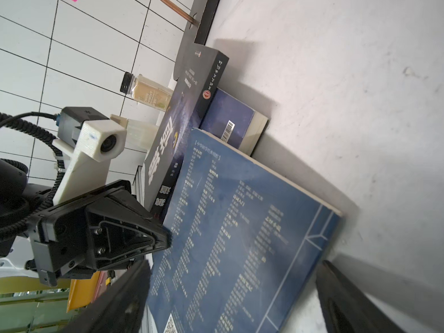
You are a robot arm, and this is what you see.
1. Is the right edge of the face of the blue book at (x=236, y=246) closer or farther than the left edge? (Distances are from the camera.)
closer
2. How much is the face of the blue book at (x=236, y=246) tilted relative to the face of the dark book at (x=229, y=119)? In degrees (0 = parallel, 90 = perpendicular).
2 degrees
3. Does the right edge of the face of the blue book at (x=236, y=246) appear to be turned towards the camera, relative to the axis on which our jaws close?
yes
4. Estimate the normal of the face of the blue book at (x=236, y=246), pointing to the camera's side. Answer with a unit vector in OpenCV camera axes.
x=-0.76, y=-0.14, z=-0.64
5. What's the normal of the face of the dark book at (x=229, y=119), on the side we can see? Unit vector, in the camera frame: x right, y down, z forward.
x=-0.78, y=-0.12, z=-0.61
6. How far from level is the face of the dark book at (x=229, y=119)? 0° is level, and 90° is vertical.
8 degrees
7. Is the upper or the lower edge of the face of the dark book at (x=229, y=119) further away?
the upper edge
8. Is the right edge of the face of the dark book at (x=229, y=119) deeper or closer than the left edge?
closer
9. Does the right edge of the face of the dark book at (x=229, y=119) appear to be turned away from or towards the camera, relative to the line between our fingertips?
towards the camera
